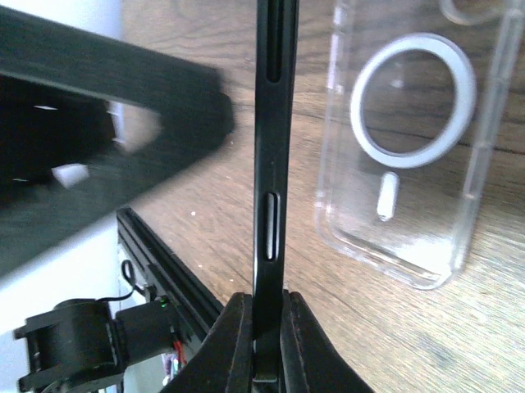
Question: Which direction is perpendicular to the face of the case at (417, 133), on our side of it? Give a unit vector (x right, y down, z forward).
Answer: (-0.80, 0.10, -0.59)

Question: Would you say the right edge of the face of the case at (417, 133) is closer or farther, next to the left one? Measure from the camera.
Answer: closer

